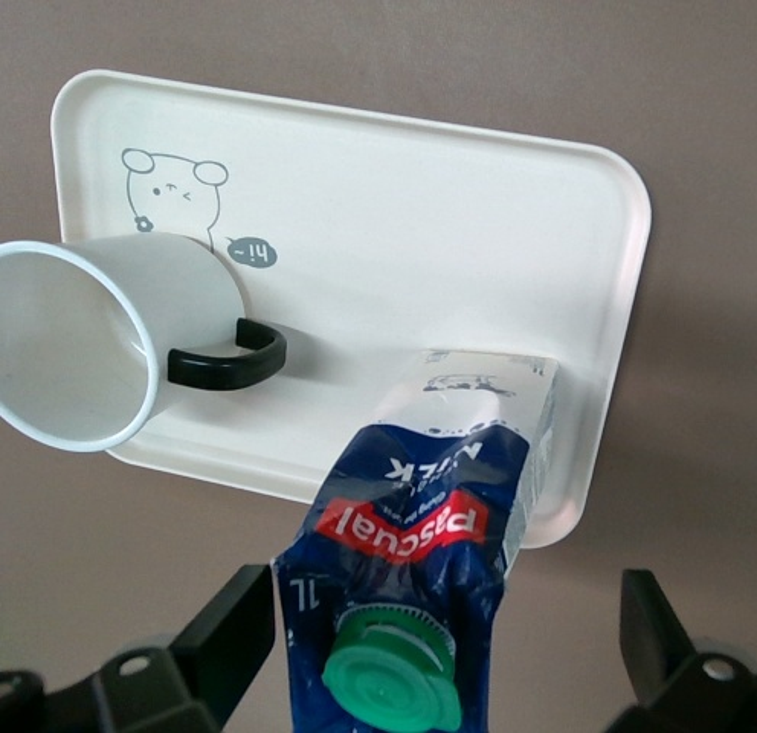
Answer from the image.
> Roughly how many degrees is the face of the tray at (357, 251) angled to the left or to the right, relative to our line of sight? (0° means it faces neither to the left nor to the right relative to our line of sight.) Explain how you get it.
Normal (right, down, forward): (-0.32, 0.31, -0.90)
Result: To the left by 21°.
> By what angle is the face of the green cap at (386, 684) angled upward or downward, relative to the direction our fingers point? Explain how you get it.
Normal (right, down, forward): (-0.37, 0.35, -0.86)
Fingers: (0.18, -0.11, 0.98)
Result: Downward by 14°.
